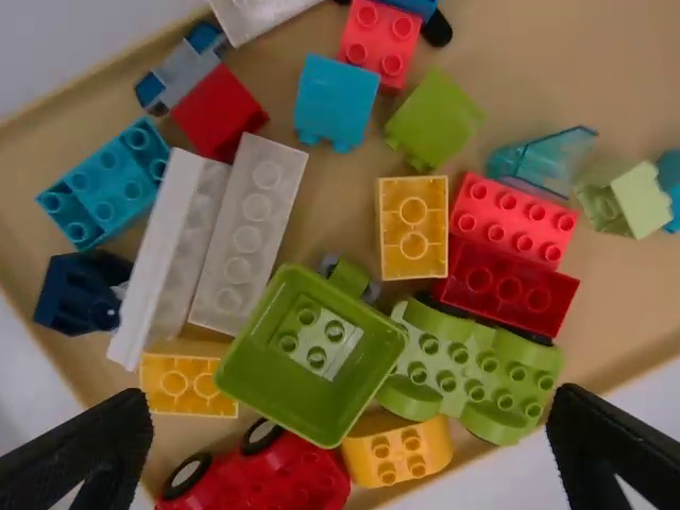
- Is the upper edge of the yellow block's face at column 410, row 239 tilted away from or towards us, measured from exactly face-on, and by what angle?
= 6° towards.
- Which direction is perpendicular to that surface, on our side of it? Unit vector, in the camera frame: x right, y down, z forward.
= [-0.01, 0.15, -0.99]
